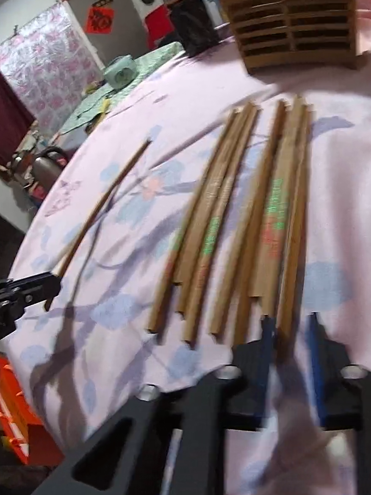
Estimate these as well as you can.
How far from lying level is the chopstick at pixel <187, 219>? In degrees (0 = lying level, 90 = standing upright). 1 degree
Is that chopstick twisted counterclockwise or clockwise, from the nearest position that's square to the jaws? Clockwise
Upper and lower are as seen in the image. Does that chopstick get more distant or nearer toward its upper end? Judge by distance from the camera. More distant
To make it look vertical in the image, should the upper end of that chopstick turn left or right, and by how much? Turn it left by 21 degrees
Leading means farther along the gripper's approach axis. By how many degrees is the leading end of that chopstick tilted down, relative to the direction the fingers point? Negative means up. -50
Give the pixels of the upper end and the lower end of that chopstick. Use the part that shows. <237, 110> and <152, 333>
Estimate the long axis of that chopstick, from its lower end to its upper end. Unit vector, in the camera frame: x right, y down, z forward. (0.30, -0.88, 0.37)
